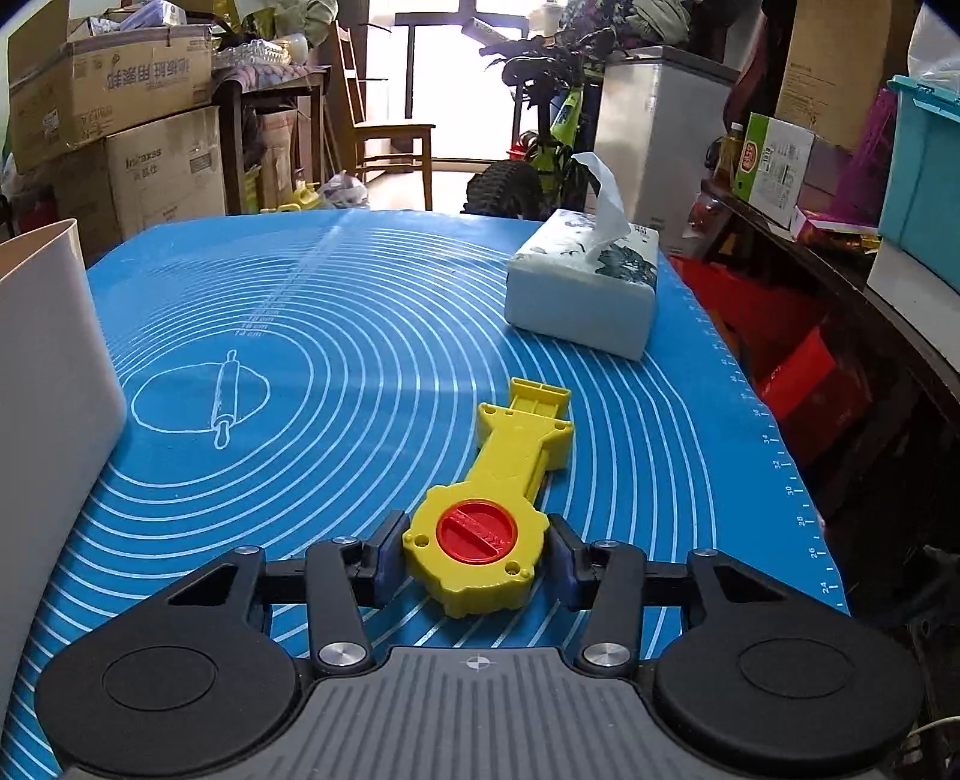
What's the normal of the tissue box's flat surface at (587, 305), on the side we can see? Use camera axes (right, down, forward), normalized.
x=-0.36, y=0.55, z=-0.75

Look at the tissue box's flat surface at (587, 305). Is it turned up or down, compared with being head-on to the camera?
down

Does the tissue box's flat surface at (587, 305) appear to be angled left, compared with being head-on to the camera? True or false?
true

